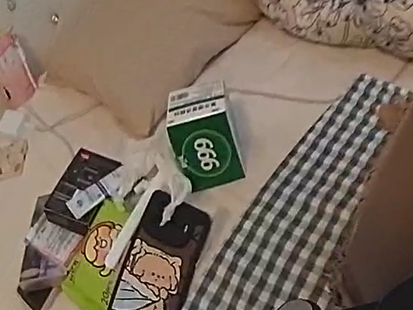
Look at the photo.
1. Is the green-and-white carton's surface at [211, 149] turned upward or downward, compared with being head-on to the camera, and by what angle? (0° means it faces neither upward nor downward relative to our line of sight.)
33 degrees downward
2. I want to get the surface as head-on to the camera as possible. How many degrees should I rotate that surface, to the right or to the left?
Turn it 3 degrees to the left
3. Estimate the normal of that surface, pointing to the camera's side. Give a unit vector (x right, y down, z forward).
x=0.04, y=0.56, z=-0.83
